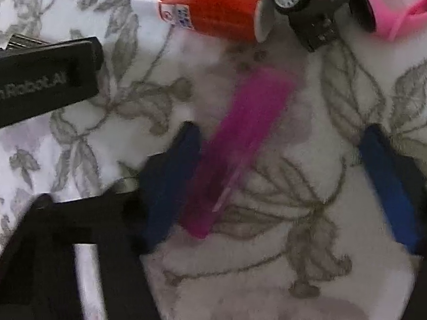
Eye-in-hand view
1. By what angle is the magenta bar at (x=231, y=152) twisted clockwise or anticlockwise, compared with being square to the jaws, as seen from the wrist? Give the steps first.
Ends: upper (x=276, y=69); lower (x=186, y=233)
Axis, lower to upper (right, down, forward): x=0.48, y=-0.87, z=-0.15
Fingers: x=0.19, y=-0.59, z=0.78
Result: 32 deg clockwise
